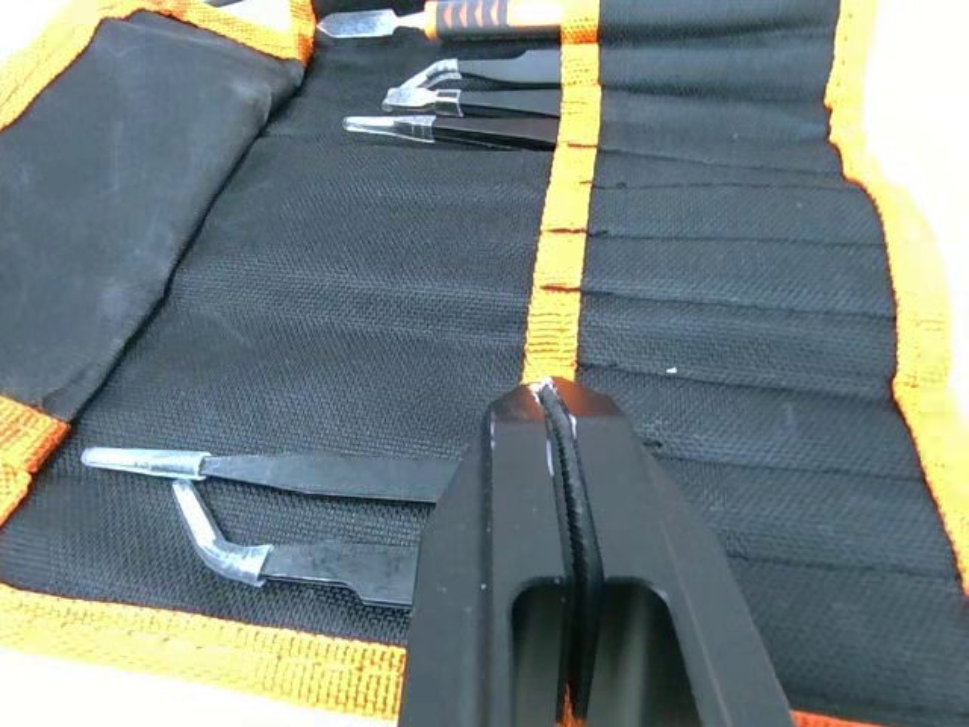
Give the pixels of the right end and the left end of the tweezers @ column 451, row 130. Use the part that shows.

column 556, row 137 and column 344, row 123

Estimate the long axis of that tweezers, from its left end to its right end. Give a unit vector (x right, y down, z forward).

(0.97, 0.13, -0.19)

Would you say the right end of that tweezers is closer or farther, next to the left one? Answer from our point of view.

closer

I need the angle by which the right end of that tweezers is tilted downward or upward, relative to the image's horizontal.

4° down

